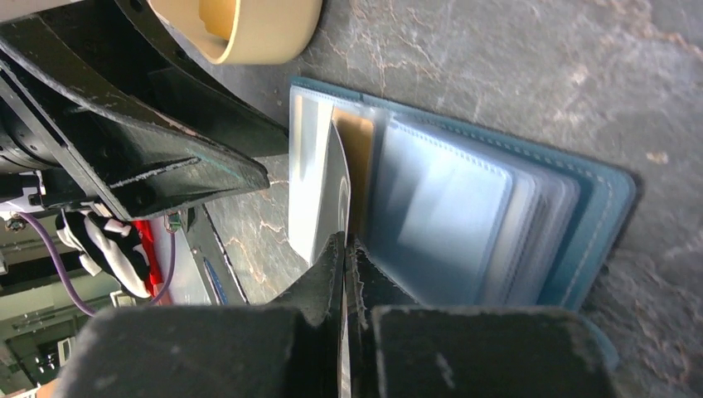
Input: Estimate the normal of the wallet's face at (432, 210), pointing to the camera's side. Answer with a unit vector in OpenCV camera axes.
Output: (-0.84, 0.12, -0.54)
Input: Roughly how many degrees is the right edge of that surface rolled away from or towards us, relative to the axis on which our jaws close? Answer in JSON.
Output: {"direction": "towards", "degrees": 57}
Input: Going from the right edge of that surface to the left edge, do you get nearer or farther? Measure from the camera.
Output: Farther.
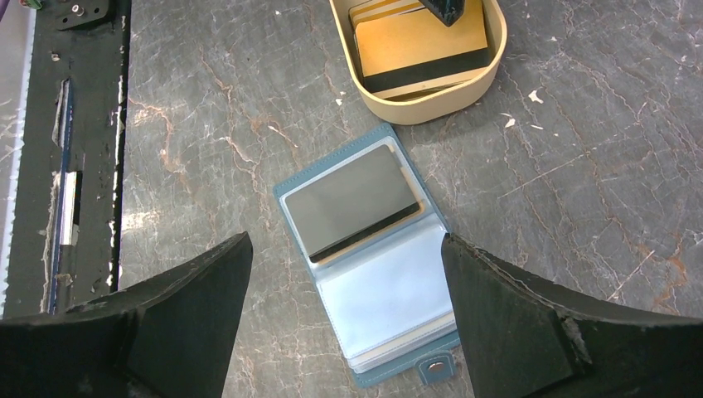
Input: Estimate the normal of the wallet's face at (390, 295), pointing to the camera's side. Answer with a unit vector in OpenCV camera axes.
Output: (-0.27, -0.24, -0.93)
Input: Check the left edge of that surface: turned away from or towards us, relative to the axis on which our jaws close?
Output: Away.
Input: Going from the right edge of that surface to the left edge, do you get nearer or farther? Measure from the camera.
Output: Farther.
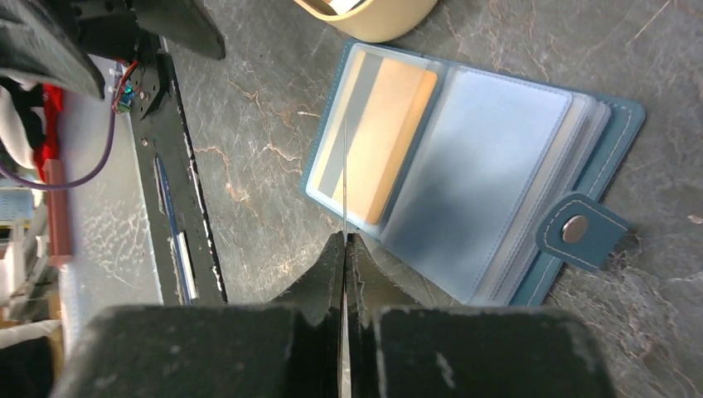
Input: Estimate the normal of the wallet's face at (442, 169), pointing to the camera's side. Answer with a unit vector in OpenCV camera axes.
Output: (-0.66, -0.04, -0.75)
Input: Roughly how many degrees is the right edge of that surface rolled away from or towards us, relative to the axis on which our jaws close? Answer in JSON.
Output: {"direction": "towards", "degrees": 41}
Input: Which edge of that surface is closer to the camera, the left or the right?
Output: Right.
